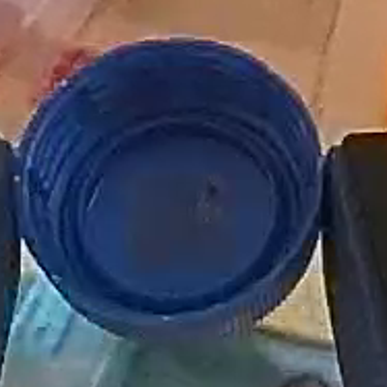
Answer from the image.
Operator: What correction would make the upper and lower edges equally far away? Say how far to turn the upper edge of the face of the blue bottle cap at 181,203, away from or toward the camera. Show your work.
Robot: Normal (right, down, forward): [-0.16, -0.10, -0.98]
Result: Turn it toward the camera by 5°.
